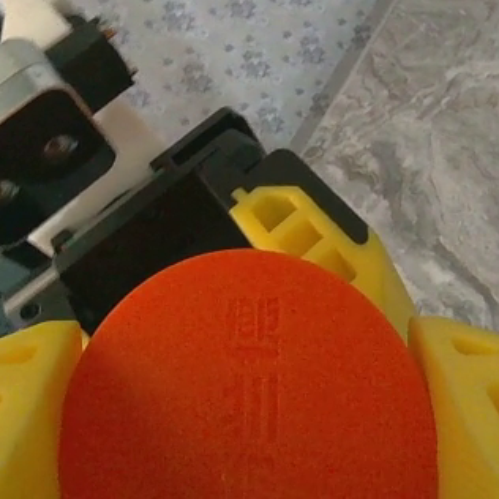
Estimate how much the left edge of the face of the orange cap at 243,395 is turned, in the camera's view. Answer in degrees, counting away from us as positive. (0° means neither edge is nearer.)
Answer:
1
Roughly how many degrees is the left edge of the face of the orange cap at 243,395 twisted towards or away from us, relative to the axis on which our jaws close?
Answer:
Away from us by 1 deg.
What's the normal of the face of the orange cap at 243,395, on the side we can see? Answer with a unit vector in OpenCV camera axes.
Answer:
[-0.02, -0.27, -0.96]
